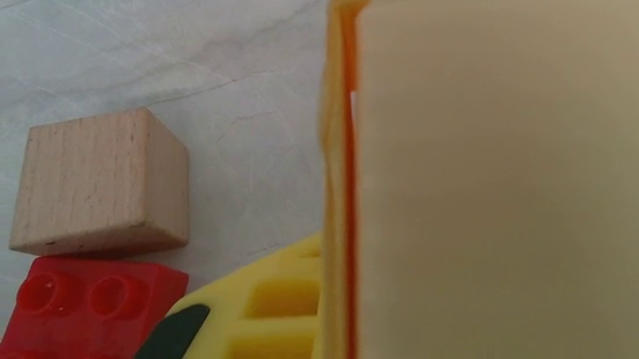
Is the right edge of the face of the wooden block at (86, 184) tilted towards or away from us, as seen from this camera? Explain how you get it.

Normal (right, down, forward): (-0.09, -0.29, -0.95)
Result: towards

